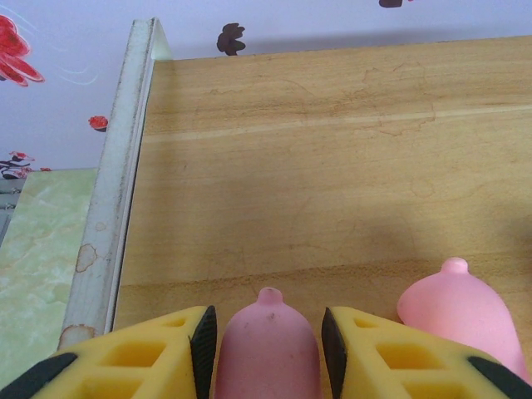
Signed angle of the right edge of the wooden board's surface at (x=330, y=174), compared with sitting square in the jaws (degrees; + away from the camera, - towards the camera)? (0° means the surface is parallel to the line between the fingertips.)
-1
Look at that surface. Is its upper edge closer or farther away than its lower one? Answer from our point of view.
Farther away
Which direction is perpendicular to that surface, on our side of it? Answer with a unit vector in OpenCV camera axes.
[-0.03, -0.48, -0.88]
